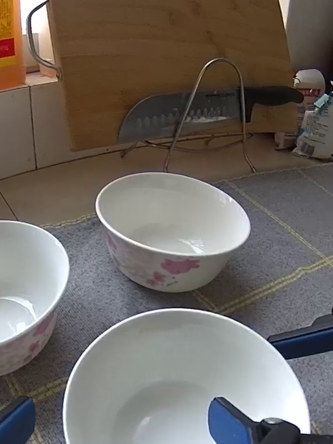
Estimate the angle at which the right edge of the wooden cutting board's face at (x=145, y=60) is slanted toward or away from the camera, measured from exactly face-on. 33 deg away from the camera.
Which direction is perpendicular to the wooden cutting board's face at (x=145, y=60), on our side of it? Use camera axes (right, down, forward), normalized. (0.58, 0.15, -0.80)
